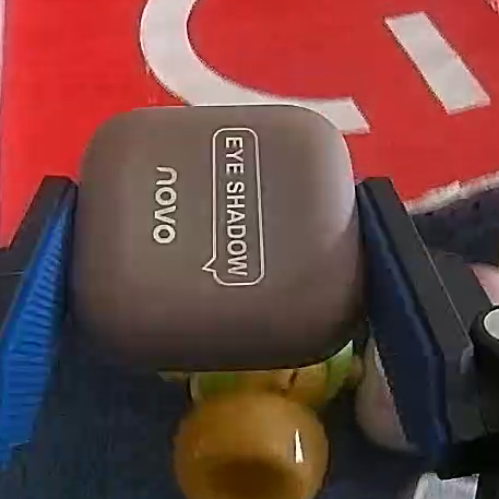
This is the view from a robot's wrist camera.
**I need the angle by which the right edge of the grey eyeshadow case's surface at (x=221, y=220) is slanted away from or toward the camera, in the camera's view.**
1° away

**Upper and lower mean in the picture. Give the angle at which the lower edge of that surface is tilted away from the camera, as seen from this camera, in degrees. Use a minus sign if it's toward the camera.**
-27

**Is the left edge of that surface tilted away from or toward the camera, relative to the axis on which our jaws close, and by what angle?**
0°

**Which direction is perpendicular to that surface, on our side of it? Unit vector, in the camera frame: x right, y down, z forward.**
[0.06, -0.41, -0.91]

